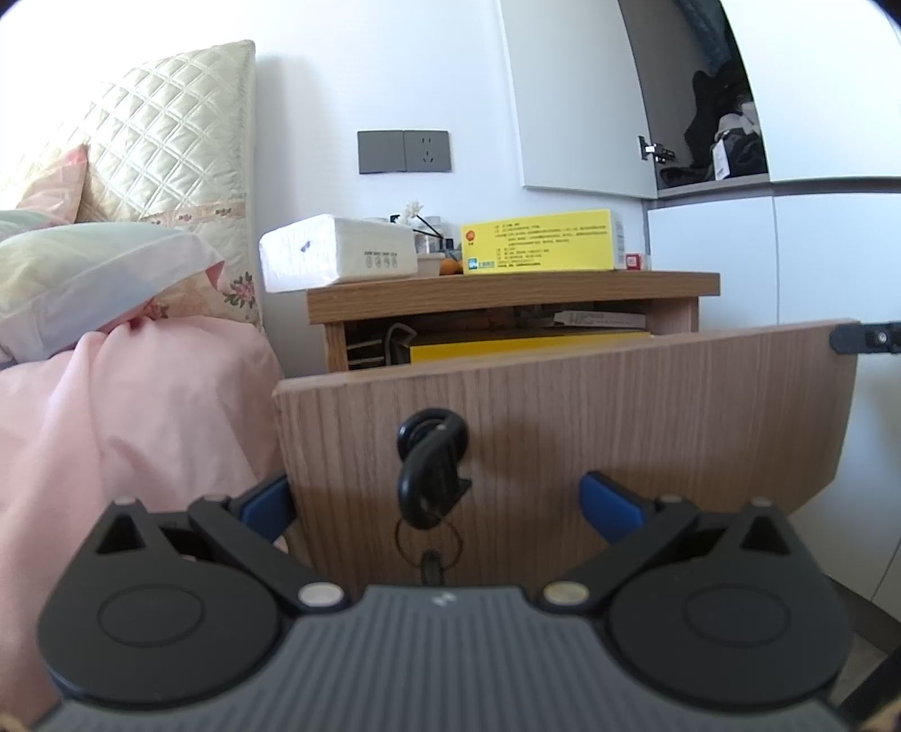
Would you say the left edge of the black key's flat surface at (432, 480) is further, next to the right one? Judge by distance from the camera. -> No
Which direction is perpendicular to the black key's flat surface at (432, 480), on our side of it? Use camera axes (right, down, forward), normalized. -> [0.85, -0.06, -0.53]
